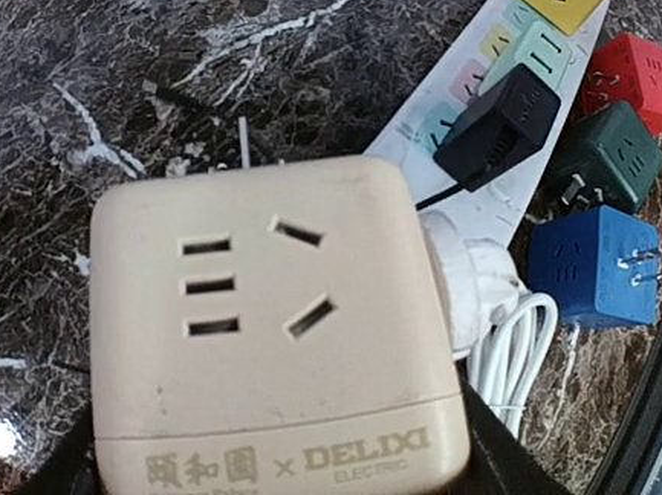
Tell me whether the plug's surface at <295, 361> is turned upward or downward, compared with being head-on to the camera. upward
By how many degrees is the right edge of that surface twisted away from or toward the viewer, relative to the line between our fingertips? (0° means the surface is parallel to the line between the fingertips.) 2° away from the viewer
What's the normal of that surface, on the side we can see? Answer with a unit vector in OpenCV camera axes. [0.09, -0.35, -0.93]
